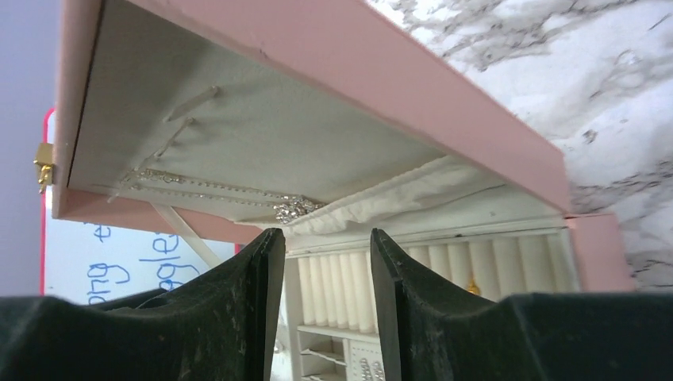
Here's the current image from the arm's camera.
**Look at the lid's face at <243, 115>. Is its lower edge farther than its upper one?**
yep

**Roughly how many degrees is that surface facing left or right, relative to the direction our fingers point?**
3 degrees left

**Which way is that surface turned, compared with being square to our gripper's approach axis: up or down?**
down

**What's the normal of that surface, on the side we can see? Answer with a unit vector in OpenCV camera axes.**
[-0.05, 0.96, -0.29]

